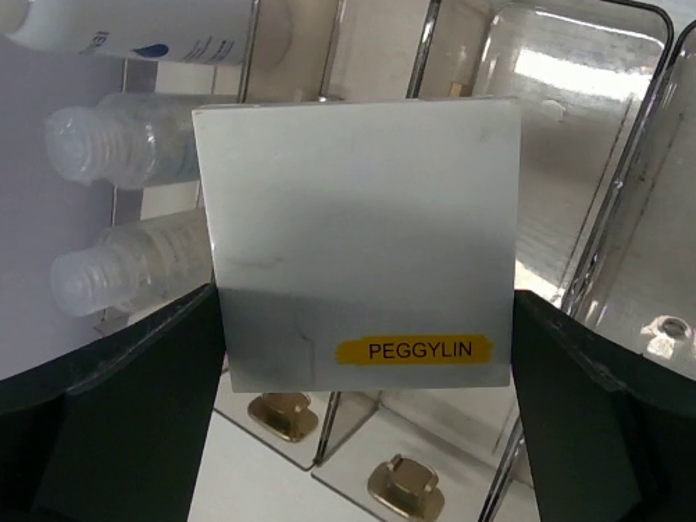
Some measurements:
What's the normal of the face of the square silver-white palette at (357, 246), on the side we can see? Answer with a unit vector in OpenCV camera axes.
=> x=-0.11, y=0.35, z=-0.93
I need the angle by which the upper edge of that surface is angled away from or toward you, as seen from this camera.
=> Toward me by 19 degrees
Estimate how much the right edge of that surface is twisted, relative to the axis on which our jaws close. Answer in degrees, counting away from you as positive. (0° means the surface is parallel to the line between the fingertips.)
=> -2
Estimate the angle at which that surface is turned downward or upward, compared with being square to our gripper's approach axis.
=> Upward by 33 degrees
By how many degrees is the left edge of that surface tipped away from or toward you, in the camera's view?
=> Away from me by 6 degrees
